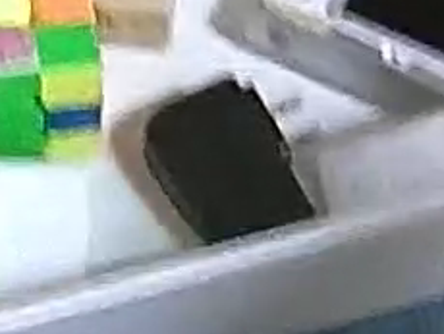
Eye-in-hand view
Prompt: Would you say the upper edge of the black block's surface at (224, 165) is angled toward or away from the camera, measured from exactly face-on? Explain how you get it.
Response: Normal (right, down, forward): (-0.02, -0.44, -0.90)
Result: away

